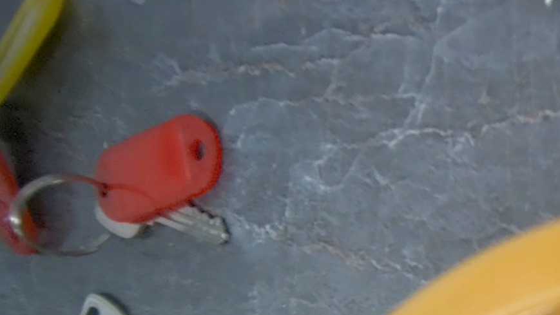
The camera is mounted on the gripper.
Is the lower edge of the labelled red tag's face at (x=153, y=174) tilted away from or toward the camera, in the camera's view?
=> toward
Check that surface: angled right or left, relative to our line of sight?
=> left
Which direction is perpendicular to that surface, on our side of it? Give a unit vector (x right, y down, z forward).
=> (-0.73, -0.18, -0.66)
